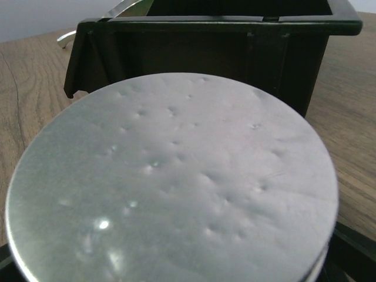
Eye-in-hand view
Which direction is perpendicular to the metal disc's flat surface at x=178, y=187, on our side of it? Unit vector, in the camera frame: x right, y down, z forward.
(-0.02, -0.72, -0.69)
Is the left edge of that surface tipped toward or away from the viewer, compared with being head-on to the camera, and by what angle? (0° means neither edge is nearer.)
4 degrees away
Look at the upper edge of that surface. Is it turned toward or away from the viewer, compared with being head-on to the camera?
away
